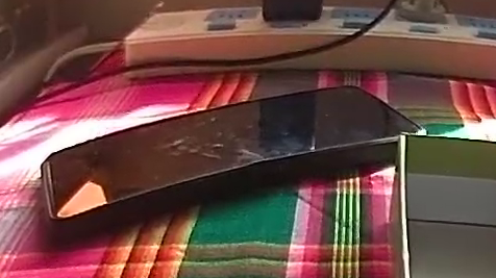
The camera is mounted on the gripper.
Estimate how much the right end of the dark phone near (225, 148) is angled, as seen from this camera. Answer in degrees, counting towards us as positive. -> -16
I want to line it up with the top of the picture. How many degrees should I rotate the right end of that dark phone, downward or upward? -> turn it 13 deg downward
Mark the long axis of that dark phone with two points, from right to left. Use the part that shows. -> (416, 116) and (40, 202)
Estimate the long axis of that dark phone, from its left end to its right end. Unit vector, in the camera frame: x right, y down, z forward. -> x=0.94, y=-0.17, z=0.29
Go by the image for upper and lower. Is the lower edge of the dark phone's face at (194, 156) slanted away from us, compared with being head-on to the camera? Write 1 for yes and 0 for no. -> 0
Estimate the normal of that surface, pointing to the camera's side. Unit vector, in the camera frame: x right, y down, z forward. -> x=-0.05, y=-0.91, z=-0.40
